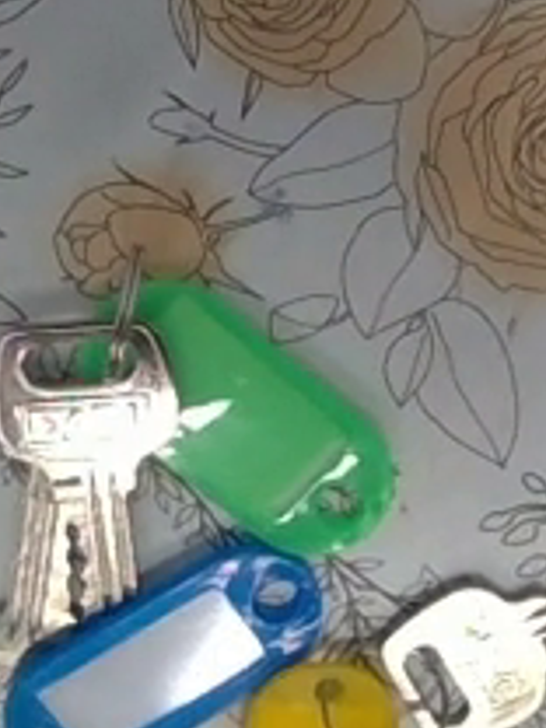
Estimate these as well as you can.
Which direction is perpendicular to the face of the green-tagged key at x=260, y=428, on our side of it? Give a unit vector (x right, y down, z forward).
[0.05, 0.31, -0.95]
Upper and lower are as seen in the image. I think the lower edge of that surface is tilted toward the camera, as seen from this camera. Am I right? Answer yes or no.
No
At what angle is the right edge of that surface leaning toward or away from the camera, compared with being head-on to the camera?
2 degrees away from the camera
